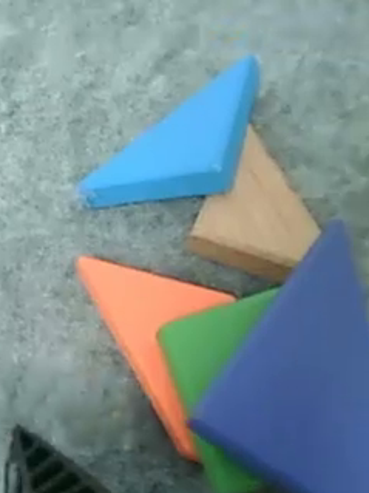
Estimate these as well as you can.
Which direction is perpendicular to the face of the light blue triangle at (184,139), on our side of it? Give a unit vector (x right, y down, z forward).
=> (-0.29, -0.59, -0.76)
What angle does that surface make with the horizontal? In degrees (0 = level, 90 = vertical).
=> 26 deg
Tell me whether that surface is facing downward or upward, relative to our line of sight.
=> Up
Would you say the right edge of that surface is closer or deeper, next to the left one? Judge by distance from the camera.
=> Closer
